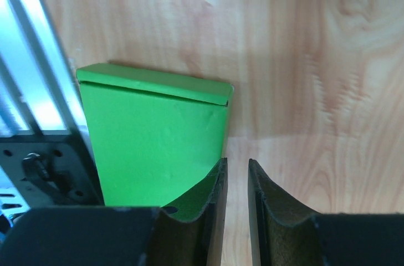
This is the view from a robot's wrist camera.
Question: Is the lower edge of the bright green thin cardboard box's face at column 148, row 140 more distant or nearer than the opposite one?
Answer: More distant.

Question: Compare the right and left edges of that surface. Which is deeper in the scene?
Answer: Left.

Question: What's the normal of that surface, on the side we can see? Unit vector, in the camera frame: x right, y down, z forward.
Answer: x=-0.22, y=0.50, z=-0.84

